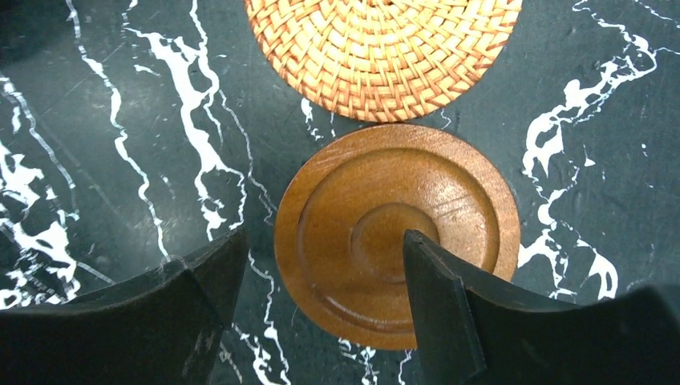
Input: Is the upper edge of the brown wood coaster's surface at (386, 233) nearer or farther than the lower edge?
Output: Nearer.
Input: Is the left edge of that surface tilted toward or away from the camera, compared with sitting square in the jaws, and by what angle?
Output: 4° away.
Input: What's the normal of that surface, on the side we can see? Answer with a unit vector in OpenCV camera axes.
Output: x=-0.06, y=0.29, z=-0.96
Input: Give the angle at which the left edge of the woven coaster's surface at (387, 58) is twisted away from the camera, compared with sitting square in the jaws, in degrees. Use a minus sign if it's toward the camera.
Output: 5
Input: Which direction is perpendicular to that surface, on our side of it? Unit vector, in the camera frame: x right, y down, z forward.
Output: x=-0.07, y=0.27, z=-0.96
